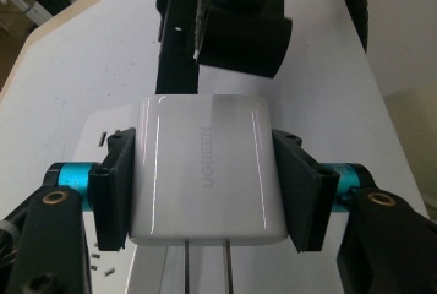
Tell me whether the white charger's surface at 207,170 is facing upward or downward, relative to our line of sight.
up
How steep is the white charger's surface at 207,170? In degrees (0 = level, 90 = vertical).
30 degrees
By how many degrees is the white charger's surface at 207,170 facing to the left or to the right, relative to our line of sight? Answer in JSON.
{"direction": "right", "degrees": 5}
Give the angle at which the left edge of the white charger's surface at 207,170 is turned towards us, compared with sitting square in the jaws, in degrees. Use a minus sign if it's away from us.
-2
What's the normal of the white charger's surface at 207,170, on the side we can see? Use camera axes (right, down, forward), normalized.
[0.11, -0.41, -0.90]
